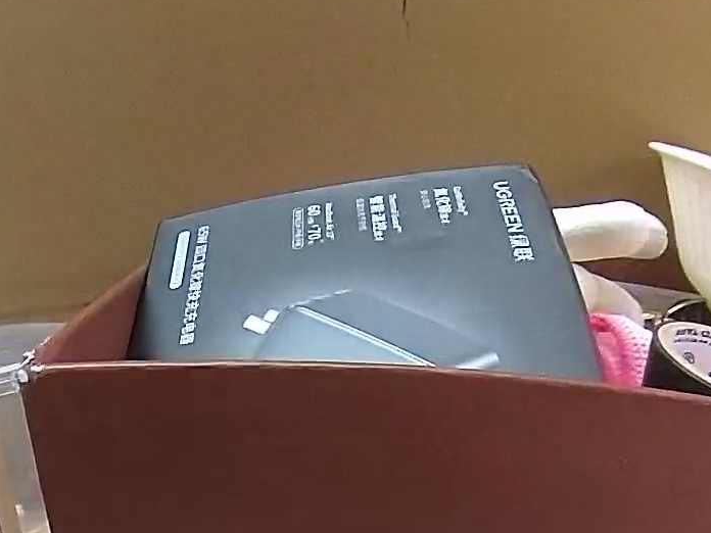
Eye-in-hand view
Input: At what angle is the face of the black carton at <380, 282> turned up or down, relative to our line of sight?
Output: Up by 49 degrees
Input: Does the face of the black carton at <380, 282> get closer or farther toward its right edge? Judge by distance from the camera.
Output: Closer
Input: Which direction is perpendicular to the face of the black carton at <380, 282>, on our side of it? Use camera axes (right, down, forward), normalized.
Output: (-0.20, -0.75, -0.63)
